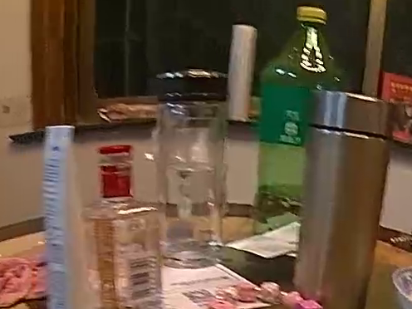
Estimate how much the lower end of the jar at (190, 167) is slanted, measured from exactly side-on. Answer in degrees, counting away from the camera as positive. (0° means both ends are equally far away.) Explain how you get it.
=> Ends: lower (194, 267); upper (187, 70)
Axis, upper to lower (right, down, forward): x=0.03, y=1.00, z=0.04
Result: 4
